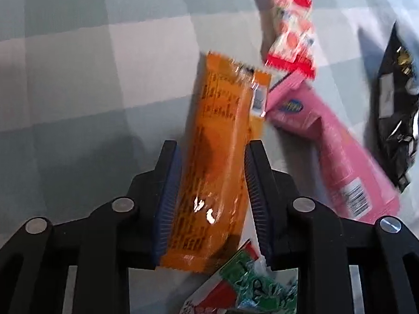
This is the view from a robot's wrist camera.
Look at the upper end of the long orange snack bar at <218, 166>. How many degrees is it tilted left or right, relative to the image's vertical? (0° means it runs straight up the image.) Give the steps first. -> Ends: upper <238, 57>; lower <196, 273>
Result: 11 degrees right
